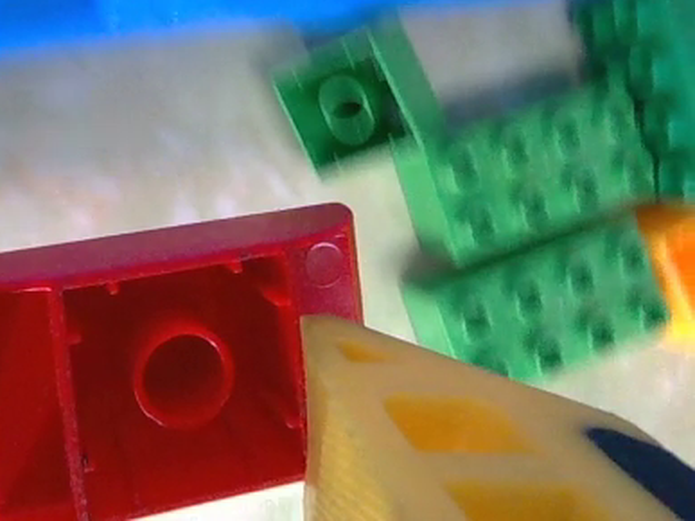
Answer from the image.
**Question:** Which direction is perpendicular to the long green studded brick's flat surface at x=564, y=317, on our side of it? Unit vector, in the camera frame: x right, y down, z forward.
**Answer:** [0.35, 0.07, -0.94]

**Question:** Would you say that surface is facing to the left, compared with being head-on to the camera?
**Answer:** No.

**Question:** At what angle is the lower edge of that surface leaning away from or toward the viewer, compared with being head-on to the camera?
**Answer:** 8 degrees away.

